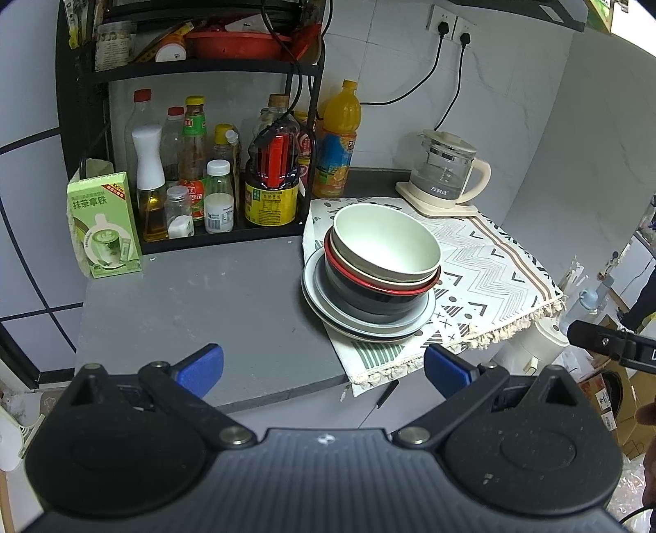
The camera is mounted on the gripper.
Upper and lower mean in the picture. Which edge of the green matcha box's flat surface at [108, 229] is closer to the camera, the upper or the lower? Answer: upper
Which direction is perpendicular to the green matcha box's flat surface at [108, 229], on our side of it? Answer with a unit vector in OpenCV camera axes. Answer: [0.39, 0.64, -0.66]
